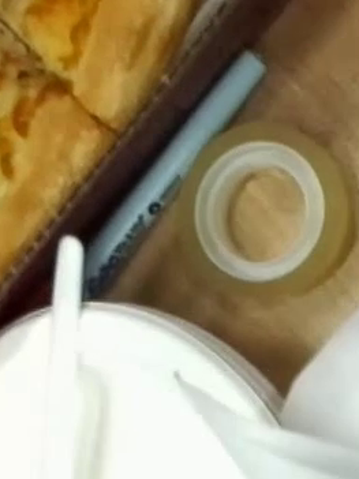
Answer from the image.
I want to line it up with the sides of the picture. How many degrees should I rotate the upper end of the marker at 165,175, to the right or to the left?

turn it 37° left

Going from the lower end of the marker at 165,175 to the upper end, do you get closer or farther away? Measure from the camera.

closer

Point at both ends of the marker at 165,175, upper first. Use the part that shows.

256,55 and 79,289

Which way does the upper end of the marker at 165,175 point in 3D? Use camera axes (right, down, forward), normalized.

x=0.61, y=-0.76, z=-0.20

